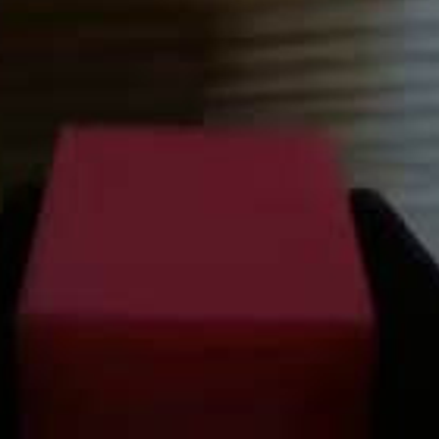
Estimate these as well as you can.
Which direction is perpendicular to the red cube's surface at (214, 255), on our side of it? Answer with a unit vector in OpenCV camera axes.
x=0.04, y=-0.78, z=-0.62
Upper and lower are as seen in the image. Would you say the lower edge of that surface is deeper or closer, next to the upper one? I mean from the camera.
Closer.
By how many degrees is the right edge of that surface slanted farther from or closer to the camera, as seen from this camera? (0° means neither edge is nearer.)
4° farther.
